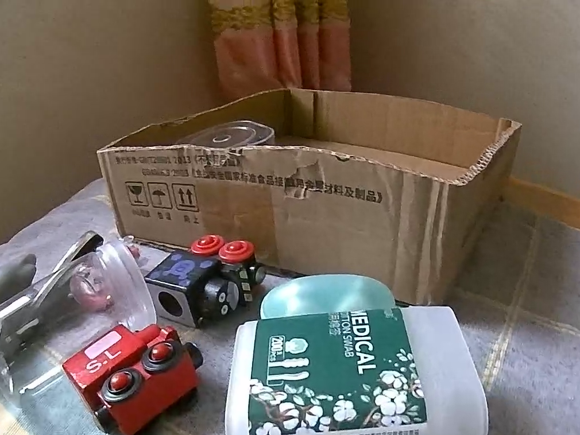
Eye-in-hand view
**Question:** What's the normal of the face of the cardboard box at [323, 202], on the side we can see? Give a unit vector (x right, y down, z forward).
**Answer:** x=-0.52, y=0.38, z=-0.77

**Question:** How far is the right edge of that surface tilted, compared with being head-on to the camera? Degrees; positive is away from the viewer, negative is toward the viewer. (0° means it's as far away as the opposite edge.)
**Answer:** -29

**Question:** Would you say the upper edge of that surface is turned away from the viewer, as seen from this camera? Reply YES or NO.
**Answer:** NO

